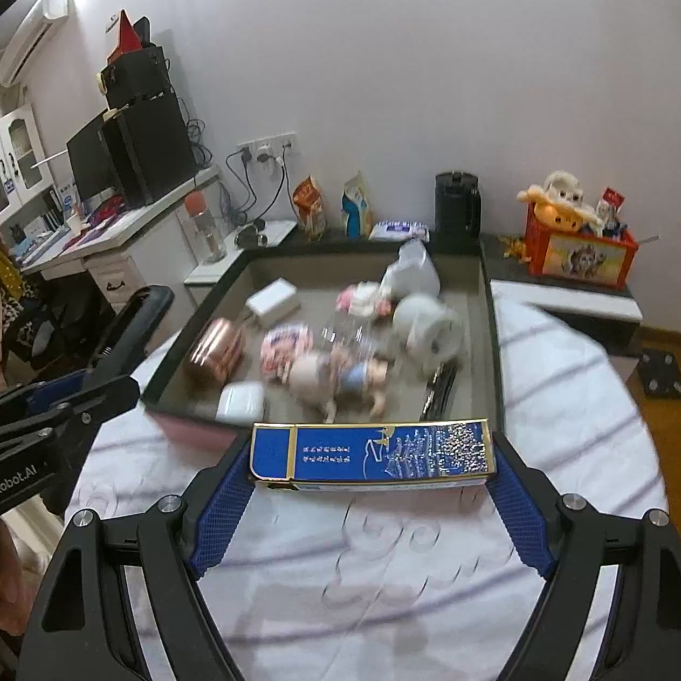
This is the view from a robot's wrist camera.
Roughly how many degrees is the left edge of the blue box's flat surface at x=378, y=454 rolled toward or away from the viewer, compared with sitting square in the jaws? 2 deg away.
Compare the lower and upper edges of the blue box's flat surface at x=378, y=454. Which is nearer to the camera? Lower.
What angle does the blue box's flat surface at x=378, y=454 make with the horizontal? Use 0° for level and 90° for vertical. 11 deg.
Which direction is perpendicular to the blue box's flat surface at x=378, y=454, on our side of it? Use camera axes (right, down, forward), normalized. [-0.10, -0.57, -0.82]
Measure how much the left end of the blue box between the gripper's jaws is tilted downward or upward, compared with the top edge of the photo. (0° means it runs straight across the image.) 0 deg.
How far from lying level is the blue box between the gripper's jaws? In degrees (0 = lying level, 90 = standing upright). 5 deg.
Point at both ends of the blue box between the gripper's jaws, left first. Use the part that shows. x=247, y=453 and x=495, y=452
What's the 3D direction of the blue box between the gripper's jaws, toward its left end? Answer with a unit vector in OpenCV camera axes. [-0.99, 0.01, 0.11]
